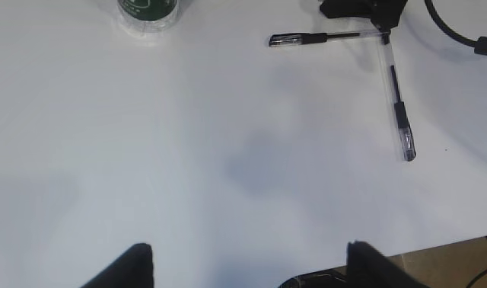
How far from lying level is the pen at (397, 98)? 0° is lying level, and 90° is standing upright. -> 1 degree.
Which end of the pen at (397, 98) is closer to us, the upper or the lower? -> The lower end.
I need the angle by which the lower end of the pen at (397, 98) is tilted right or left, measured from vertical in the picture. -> 12 degrees right.
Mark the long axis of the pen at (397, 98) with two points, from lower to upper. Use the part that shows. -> (411, 161) and (384, 34)
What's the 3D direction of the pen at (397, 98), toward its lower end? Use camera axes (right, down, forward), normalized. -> [0.12, 0.96, -0.26]
